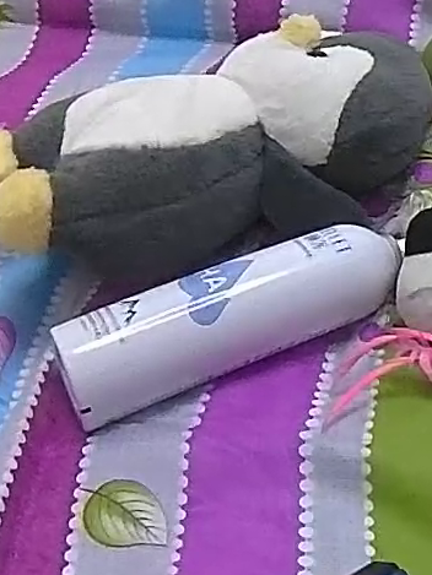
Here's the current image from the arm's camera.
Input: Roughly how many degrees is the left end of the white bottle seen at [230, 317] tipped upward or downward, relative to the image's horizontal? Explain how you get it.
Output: Ends: left [66, 388]; right [399, 252]
Result: down by 22 degrees
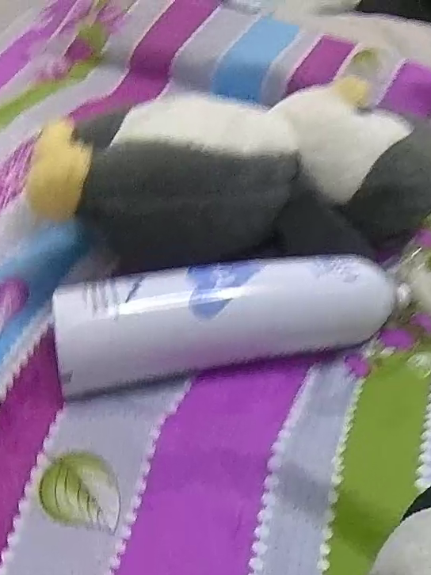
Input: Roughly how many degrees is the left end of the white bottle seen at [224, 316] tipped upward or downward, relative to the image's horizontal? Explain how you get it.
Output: Ends: left [56, 353]; right [397, 291]
Result: down by 10 degrees
